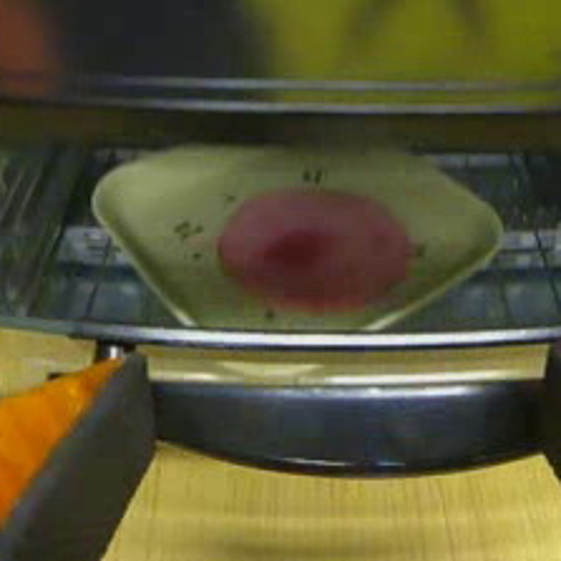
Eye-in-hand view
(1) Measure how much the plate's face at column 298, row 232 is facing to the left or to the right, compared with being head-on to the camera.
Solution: 0 deg
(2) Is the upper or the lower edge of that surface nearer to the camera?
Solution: The lower edge
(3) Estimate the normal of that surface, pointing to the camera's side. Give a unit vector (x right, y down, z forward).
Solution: [-0.02, -0.58, -0.81]
